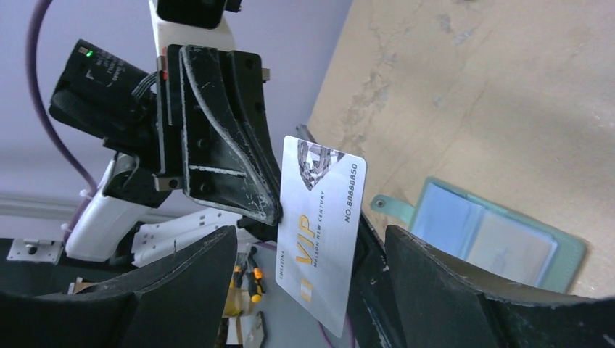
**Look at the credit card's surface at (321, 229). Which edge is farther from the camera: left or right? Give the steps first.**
Normal (right, down, forward): x=-0.76, y=0.11, z=-0.64
Result: left

